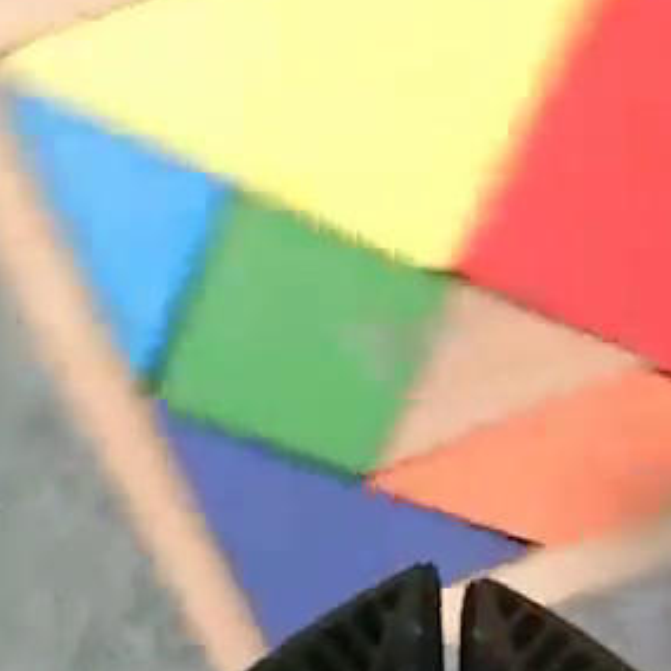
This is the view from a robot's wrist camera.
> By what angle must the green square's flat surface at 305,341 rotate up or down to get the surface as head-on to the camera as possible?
turn it up by 16 deg
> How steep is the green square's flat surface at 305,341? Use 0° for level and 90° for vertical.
1 deg
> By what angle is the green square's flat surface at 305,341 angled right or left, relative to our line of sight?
left by 7 deg
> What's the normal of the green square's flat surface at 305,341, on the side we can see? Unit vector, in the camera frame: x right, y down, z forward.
[-0.08, 0.27, -0.96]
